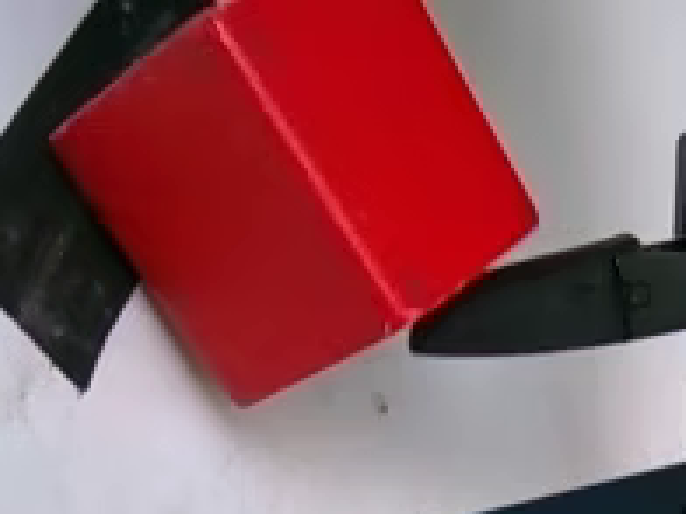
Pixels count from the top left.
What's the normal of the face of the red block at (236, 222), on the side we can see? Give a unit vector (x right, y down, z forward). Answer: [-0.49, 0.44, -0.76]
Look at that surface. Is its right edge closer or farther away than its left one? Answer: Closer
